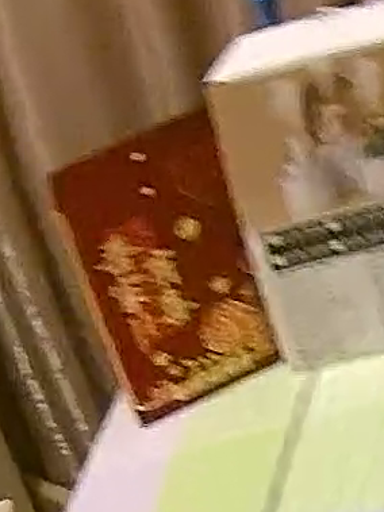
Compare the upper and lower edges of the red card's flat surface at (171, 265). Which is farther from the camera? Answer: Lower
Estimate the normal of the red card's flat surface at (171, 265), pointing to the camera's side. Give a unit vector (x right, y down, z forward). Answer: (0.08, 0.36, -0.93)
